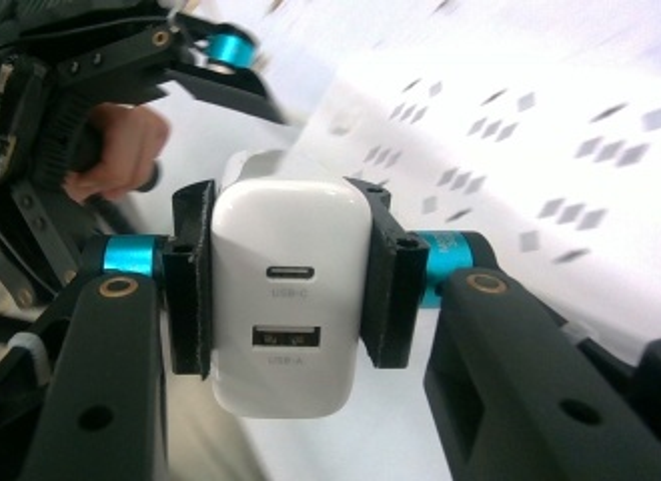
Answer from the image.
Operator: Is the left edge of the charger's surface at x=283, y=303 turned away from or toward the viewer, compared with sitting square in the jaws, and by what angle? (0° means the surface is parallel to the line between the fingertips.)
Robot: 1 deg away
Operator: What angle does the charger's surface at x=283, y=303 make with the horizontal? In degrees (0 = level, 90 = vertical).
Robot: 57 deg
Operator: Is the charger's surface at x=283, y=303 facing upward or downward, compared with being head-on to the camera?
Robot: Down
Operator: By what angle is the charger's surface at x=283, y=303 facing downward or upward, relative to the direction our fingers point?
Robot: 1 deg down
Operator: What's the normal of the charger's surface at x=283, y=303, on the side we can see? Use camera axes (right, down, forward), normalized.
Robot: x=0.17, y=0.32, z=-0.93
